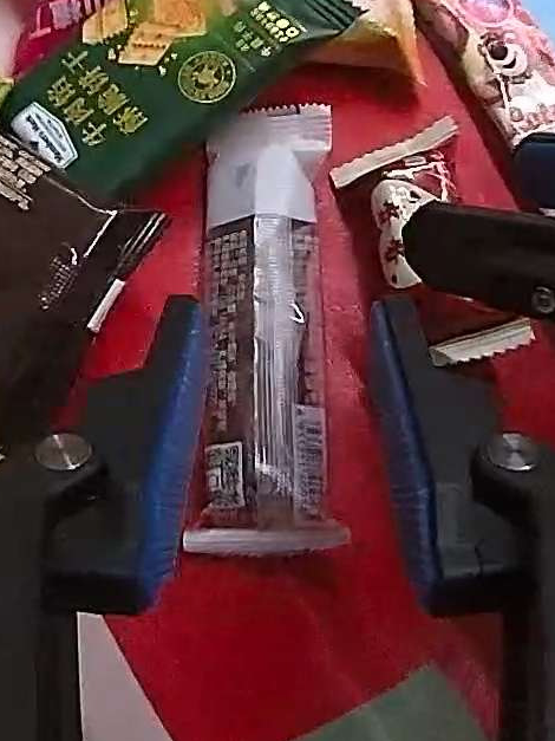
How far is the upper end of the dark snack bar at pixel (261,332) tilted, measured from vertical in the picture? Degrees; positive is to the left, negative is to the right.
0
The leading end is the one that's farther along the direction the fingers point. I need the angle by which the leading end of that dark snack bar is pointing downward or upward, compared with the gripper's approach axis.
39° up.
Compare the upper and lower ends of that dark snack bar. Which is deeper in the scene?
Upper.
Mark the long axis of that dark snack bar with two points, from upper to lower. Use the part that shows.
(262,104) and (262,558)
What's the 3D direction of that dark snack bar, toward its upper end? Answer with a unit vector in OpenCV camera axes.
[-0.01, -0.96, 0.30]
